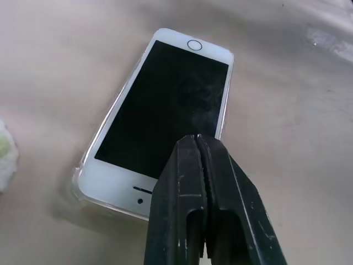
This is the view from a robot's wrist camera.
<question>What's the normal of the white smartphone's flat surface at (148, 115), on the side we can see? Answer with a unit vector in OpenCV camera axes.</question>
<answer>[0.18, -0.53, -0.83]</answer>
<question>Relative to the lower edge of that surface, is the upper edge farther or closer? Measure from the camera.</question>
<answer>Farther.</answer>
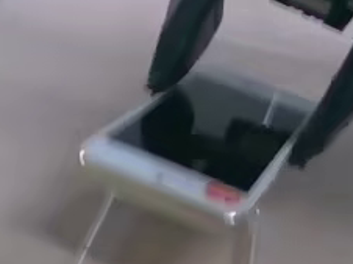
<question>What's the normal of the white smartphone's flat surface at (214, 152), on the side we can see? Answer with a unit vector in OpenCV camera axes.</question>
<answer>[0.20, -0.90, -0.40]</answer>
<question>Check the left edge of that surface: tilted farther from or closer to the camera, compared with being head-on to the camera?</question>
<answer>Closer.</answer>
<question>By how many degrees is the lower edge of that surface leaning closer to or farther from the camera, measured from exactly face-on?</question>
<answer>65 degrees closer.</answer>
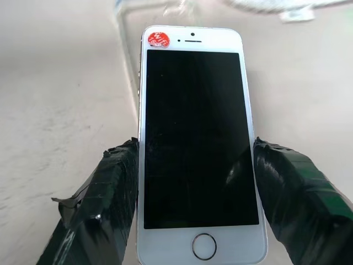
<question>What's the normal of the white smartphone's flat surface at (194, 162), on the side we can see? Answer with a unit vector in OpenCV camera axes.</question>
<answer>[0.07, -0.32, -0.94]</answer>
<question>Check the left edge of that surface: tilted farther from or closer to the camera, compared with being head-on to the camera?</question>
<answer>Closer.</answer>
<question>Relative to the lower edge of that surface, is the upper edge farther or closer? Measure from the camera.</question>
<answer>Farther.</answer>
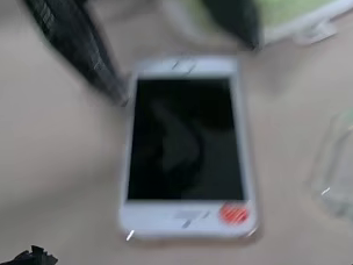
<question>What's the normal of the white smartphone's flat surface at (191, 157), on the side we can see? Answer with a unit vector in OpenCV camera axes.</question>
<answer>[0.01, -0.75, -0.67]</answer>
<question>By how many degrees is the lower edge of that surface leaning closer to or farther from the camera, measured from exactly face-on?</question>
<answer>45 degrees closer.</answer>
